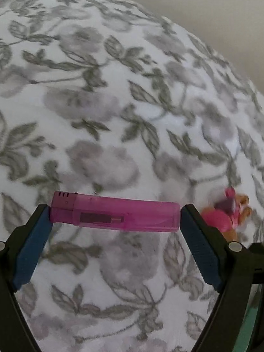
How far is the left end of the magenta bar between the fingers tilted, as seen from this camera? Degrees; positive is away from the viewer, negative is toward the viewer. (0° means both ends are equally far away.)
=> -3
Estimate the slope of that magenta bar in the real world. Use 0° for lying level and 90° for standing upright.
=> 11°
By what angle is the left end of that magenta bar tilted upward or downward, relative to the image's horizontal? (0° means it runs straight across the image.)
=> Up by 6°
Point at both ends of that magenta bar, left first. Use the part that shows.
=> x=50, y=205 and x=180, y=218
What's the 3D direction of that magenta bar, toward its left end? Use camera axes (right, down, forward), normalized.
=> (-0.99, -0.11, -0.10)
